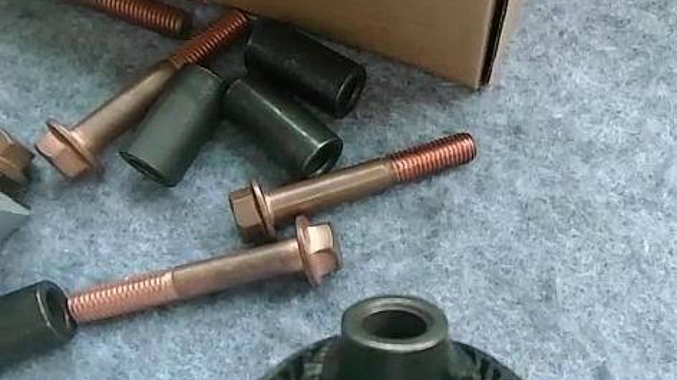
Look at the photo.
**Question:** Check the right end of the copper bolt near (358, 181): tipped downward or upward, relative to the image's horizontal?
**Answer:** Up.

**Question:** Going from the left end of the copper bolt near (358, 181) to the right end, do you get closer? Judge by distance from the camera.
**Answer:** No.

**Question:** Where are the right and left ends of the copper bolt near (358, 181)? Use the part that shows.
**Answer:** (475, 143) and (235, 220)

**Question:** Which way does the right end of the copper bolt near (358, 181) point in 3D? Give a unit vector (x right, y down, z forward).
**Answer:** (0.94, -0.31, 0.16)

